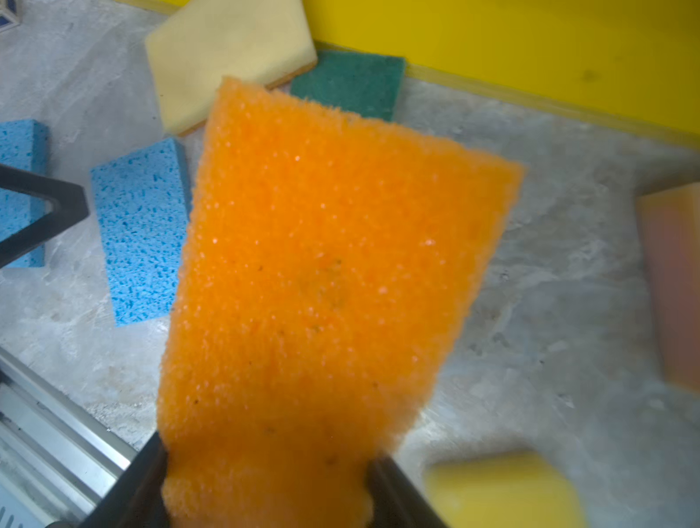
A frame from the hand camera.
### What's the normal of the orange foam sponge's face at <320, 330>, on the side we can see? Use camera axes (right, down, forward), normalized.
(0.22, 0.13, -0.97)

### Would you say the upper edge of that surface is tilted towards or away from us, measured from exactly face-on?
Towards

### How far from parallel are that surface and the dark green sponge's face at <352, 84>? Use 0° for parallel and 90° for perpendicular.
15 degrees

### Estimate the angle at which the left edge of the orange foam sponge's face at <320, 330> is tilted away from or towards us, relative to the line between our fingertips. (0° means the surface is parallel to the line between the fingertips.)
5 degrees away

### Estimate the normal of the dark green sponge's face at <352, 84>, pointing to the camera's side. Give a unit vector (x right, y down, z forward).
(0.02, -0.04, -1.00)

